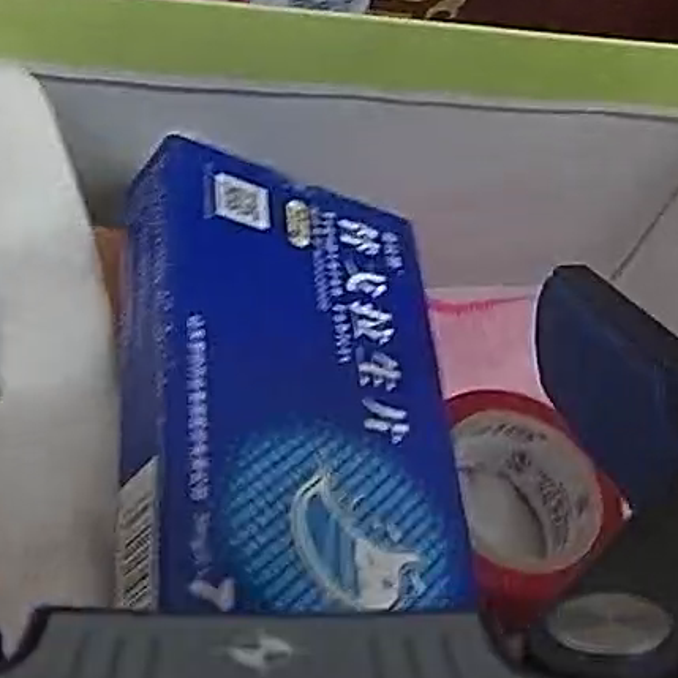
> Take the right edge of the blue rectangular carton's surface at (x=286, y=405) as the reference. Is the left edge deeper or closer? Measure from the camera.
closer
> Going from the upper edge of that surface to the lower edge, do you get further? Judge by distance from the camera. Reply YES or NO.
NO
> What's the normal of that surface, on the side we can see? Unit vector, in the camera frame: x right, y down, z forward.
(0.53, -0.56, -0.64)
